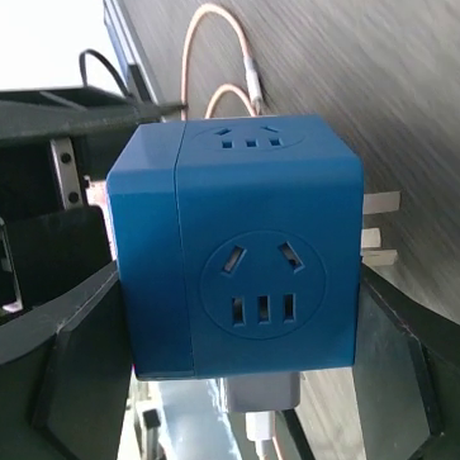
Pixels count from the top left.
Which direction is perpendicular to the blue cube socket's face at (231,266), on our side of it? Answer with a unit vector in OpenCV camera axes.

[0.01, 0.35, -0.94]

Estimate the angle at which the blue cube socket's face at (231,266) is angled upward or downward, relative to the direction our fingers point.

Up by 32°

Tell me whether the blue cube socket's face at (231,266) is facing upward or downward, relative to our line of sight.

Down

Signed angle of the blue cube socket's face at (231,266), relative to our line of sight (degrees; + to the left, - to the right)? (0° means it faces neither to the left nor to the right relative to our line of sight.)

-1

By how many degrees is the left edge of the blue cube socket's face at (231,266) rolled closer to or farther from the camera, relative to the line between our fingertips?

Closer by 3°

